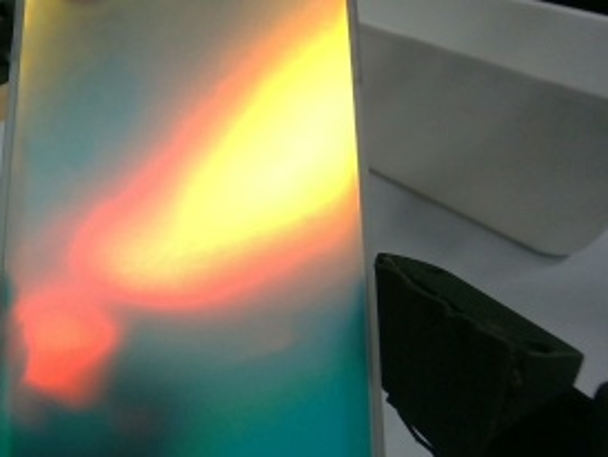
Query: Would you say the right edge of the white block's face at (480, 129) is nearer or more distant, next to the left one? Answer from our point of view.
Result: Nearer
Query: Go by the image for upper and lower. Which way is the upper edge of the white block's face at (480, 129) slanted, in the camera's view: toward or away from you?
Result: Toward
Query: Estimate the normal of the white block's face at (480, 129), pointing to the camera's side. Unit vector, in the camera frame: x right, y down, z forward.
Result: x=-0.59, y=0.51, z=-0.62
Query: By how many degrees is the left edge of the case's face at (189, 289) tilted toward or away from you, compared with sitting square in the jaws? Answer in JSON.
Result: {"direction": "none", "degrees": 0}
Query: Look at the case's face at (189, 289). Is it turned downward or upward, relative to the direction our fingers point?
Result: Up
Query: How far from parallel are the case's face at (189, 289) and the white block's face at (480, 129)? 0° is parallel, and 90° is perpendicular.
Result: 74 deg
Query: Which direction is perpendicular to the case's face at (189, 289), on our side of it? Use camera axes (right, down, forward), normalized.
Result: x=0.32, y=-0.20, z=-0.92
